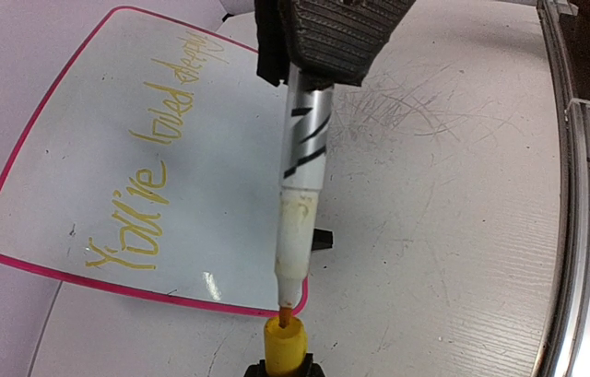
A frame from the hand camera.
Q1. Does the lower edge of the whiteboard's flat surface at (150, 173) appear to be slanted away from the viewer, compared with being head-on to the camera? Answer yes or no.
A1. No.

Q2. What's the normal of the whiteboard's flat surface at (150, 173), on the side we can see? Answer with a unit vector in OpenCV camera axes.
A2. (0.52, -0.47, -0.71)

